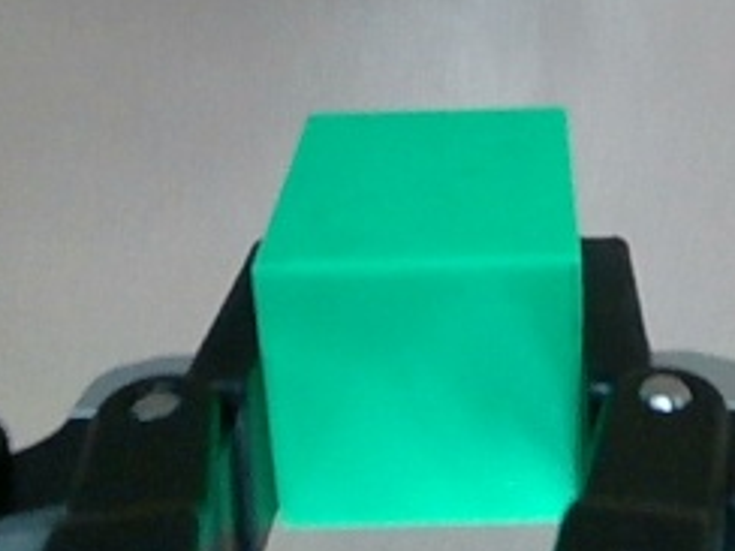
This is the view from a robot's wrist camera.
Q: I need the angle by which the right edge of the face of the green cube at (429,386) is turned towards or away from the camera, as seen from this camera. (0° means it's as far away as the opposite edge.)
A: 6 degrees towards the camera.
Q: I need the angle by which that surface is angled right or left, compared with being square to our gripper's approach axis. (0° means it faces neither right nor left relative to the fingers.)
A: 2 degrees left.
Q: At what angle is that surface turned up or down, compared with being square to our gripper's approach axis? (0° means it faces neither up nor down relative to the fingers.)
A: 2 degrees down.
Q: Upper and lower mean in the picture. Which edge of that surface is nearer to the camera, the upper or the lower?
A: The upper edge.
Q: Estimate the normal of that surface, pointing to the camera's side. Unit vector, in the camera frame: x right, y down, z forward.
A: [-0.13, 0.46, -0.88]
